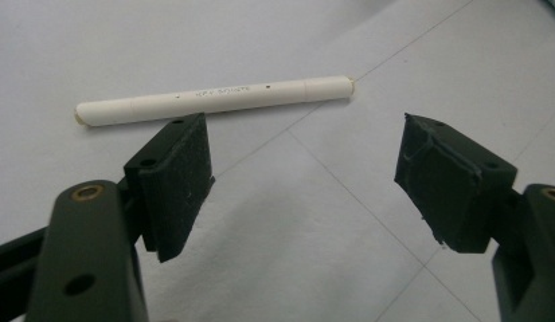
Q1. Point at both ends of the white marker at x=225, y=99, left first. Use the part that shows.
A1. x=75, y=116 and x=354, y=85

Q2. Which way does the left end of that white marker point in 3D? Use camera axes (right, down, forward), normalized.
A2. x=-0.99, y=0.13, z=-0.09

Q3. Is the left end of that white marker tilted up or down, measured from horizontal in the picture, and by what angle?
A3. 6° down.

